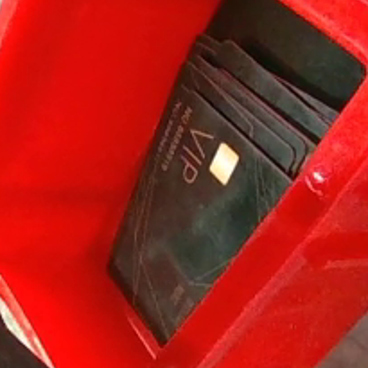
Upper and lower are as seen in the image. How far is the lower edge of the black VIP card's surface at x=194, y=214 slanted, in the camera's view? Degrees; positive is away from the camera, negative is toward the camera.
8
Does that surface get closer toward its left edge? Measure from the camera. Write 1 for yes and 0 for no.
0
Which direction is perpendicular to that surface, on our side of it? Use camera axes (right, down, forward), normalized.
[-0.77, 0.07, -0.64]
